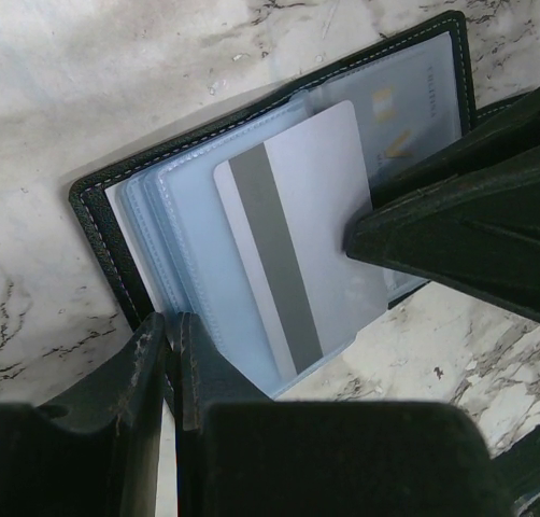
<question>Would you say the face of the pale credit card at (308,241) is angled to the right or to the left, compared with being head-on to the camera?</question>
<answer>to the right</answer>
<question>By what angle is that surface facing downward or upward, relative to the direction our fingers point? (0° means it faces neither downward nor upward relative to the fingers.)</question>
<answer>upward by 33 deg</answer>
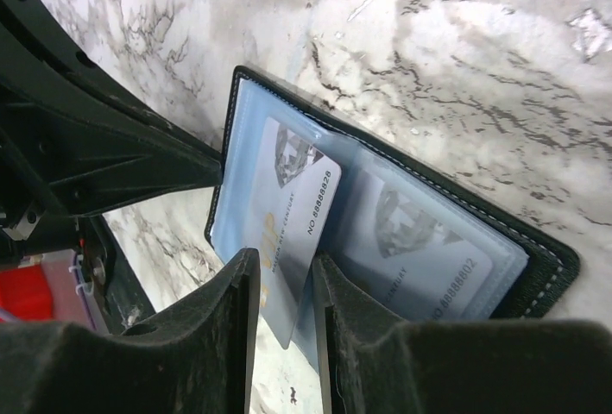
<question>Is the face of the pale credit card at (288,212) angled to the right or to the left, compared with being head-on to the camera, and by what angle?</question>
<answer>to the left by 56 deg</answer>
